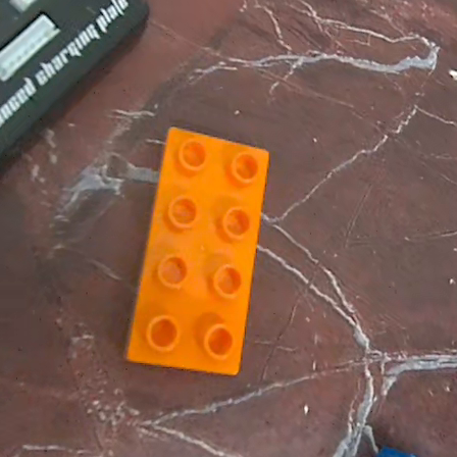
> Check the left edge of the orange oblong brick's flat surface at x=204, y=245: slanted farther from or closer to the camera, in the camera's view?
closer
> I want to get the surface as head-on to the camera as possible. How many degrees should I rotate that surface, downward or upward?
turn it 7 deg down
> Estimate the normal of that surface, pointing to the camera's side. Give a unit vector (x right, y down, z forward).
x=0.27, y=-0.14, z=-0.95
